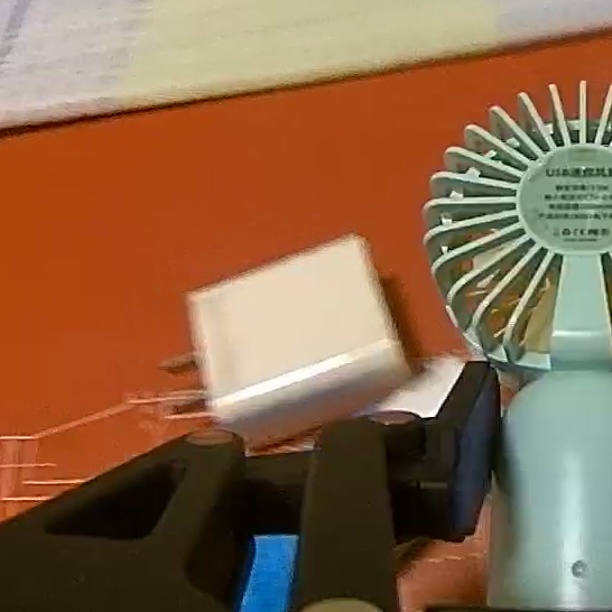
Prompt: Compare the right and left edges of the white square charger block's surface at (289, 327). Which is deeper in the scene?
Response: left

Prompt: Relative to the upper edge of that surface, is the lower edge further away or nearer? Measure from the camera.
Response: nearer

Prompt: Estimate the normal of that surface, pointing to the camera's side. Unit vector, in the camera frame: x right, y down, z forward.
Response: x=-0.29, y=-0.46, z=-0.84

